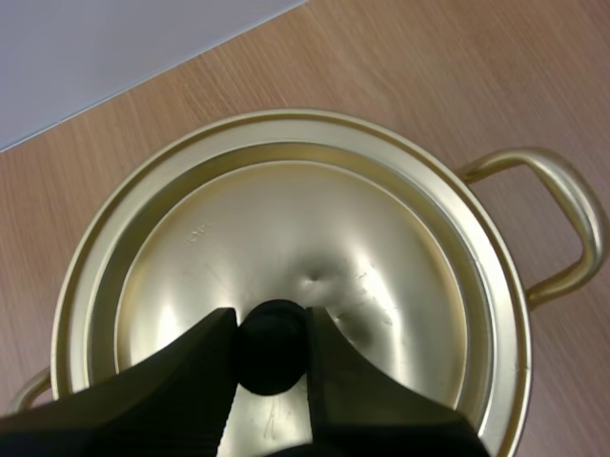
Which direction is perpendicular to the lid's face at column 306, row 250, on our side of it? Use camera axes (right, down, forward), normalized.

(-0.17, -0.12, -0.98)

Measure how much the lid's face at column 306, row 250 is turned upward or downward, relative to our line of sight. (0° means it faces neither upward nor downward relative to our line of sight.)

3 degrees upward

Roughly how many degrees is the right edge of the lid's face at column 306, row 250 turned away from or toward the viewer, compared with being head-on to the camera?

9 degrees toward the viewer

